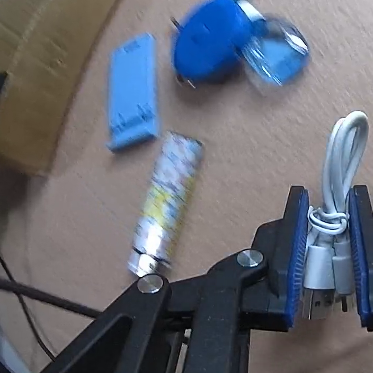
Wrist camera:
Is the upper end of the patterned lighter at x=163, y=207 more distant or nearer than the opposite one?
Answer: nearer
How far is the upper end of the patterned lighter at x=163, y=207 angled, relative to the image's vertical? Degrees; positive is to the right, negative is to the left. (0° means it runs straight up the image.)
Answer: 16
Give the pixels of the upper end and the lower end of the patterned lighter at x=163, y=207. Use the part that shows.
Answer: x=187, y=135 and x=145, y=279
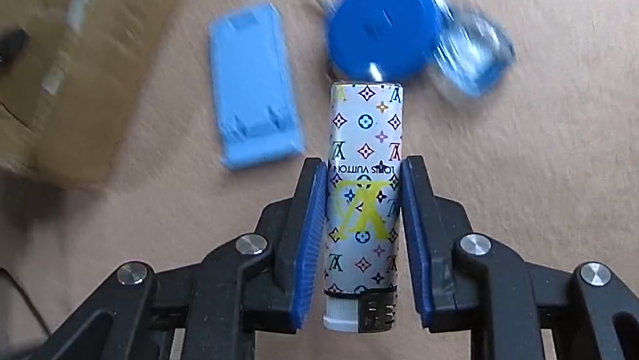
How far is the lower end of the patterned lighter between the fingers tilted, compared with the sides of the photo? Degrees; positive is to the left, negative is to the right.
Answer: 3
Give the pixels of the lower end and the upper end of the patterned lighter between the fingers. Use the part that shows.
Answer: x=356, y=332 and x=369, y=82
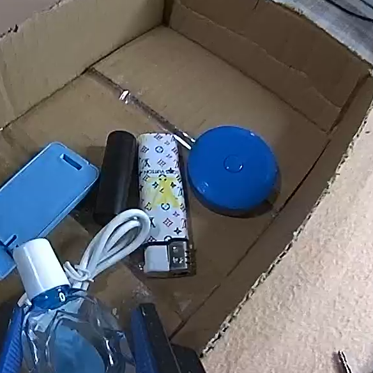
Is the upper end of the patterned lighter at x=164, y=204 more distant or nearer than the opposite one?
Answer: more distant
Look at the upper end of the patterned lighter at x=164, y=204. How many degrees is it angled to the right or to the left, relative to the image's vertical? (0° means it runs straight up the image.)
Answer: 6° left
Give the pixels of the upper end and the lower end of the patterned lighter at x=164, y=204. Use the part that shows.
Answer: x=155, y=132 and x=171, y=277
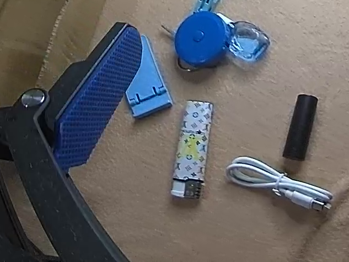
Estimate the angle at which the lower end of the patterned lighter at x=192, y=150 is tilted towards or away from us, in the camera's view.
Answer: 6° towards
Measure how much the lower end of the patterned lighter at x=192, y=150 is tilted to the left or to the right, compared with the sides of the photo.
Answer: 9° left
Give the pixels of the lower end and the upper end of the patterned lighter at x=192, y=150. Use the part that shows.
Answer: x=185, y=200 and x=200, y=100
